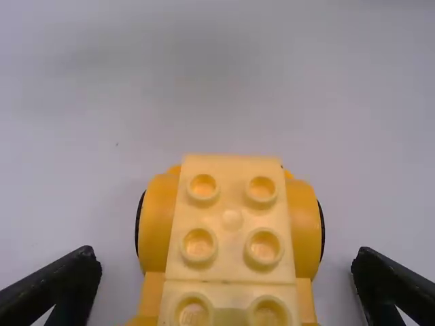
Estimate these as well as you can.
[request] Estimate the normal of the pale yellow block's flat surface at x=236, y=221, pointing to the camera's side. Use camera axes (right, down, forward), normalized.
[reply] [0.03, -0.56, -0.83]
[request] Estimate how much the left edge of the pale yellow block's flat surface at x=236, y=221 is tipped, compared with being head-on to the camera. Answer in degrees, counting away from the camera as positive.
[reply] -6
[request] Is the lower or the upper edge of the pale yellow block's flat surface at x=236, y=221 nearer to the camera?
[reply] Lower.
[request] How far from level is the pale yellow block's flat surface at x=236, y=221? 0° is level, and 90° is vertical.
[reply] 2°.
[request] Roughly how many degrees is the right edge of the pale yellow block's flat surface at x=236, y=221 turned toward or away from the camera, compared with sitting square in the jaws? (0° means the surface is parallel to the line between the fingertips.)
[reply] 3° away.
